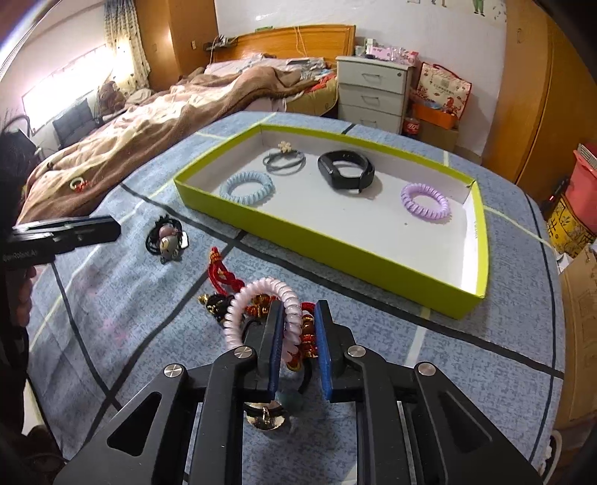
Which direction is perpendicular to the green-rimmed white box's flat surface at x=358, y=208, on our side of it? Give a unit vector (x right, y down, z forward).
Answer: (-0.05, -0.65, -0.76)
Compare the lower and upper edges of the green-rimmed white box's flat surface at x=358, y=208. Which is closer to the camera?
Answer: lower
